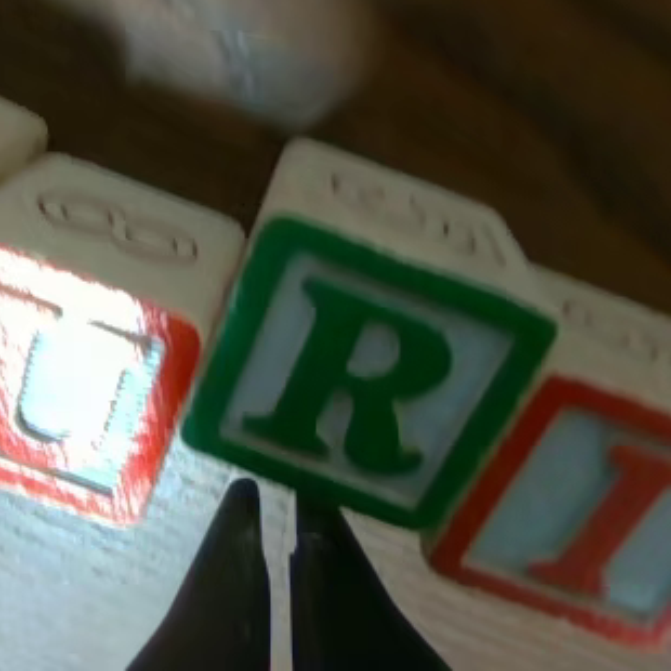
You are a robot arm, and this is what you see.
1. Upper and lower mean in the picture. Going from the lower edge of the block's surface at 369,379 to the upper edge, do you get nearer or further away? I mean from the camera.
nearer
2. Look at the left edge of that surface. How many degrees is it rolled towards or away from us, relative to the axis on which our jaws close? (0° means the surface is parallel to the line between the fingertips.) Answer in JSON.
{"direction": "away", "degrees": 6}
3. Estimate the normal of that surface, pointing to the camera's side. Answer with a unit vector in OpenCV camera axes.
x=-0.01, y=0.45, z=-0.89
